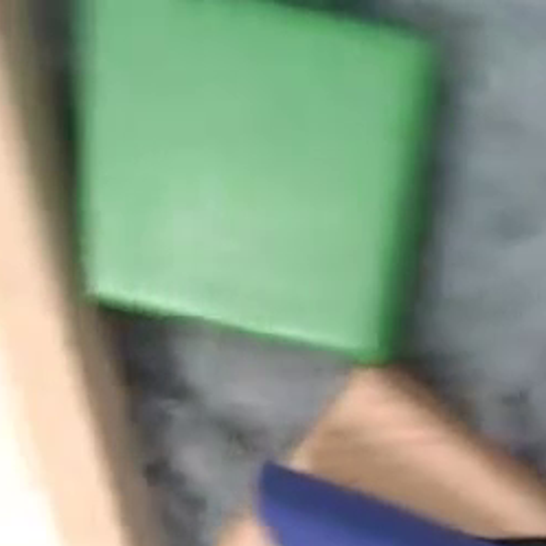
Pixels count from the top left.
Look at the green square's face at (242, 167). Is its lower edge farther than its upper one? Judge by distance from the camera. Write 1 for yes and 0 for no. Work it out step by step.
Normal (right, down, forward): (-0.30, 0.24, -0.92)
Result: 1
